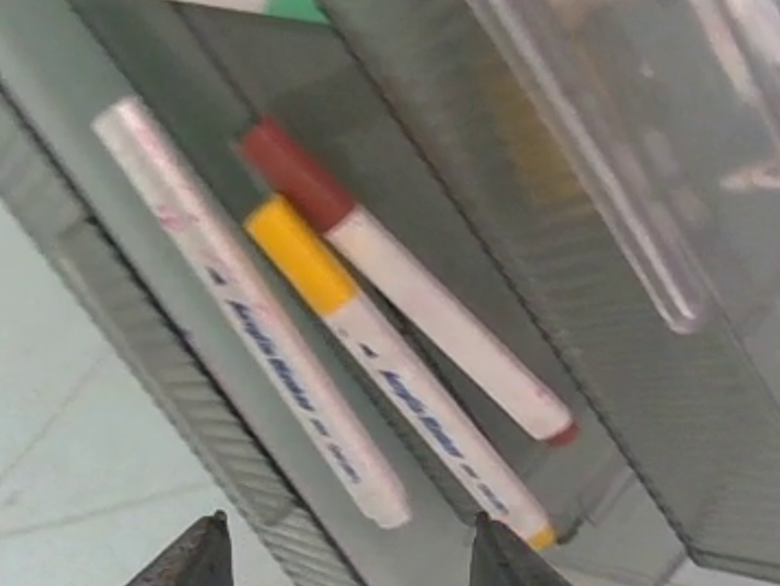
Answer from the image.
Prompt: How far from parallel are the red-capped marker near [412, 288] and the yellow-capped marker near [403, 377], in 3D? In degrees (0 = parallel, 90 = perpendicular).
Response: 8°

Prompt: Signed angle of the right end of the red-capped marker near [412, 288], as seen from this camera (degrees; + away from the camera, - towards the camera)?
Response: 20

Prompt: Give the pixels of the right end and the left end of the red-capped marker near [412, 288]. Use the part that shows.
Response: [570, 441] and [249, 132]

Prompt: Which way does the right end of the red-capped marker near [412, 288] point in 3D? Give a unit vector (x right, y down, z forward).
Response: x=0.69, y=0.65, z=0.32

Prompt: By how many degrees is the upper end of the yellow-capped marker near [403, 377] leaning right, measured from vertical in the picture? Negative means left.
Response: -40

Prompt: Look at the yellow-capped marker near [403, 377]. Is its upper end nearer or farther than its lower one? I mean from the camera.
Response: Nearer

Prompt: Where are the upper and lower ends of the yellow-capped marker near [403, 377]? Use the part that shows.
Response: [260, 206] and [546, 547]

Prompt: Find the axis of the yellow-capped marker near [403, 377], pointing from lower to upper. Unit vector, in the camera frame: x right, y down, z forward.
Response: x=-0.61, y=-0.75, z=-0.27

